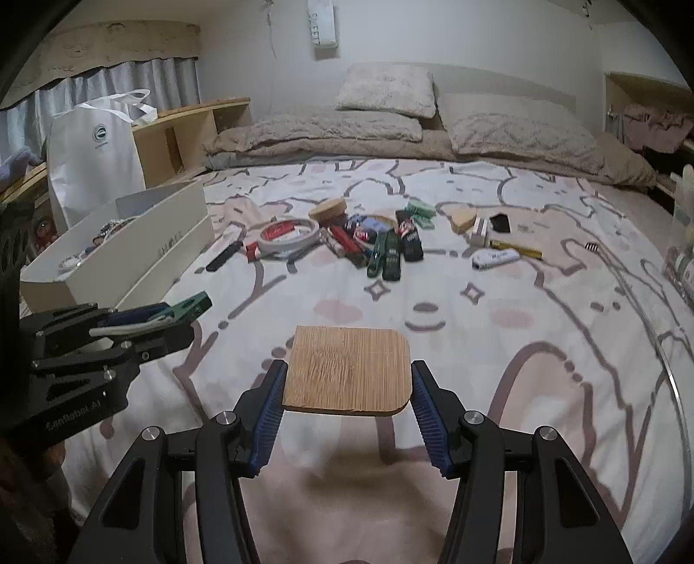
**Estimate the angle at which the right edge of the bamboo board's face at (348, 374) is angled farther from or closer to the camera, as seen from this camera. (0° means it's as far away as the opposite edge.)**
1 degree closer

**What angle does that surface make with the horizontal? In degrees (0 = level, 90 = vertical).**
10 degrees

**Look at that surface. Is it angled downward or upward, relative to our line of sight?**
Up

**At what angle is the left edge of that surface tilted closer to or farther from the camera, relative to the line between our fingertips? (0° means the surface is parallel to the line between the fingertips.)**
1 degree farther

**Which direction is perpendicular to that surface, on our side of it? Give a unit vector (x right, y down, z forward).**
x=-0.01, y=-0.72, z=-0.69

